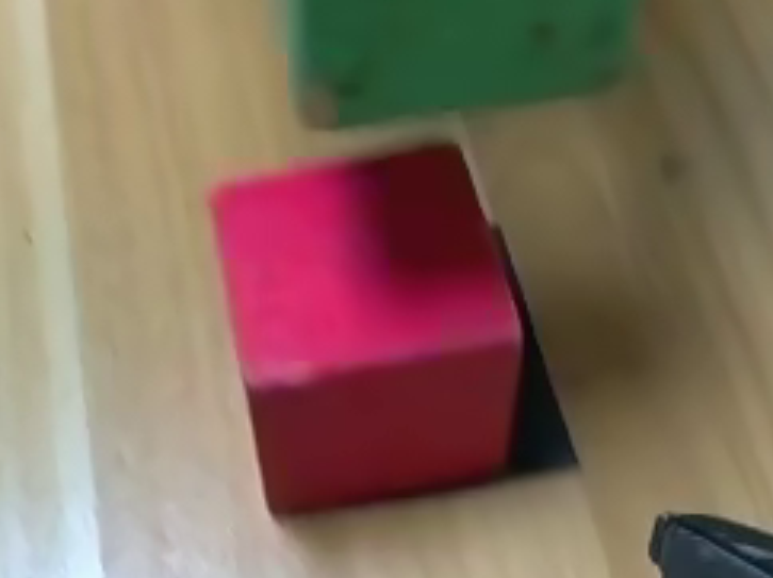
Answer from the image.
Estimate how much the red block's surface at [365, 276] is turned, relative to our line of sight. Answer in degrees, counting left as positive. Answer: 0
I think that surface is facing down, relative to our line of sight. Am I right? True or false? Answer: False
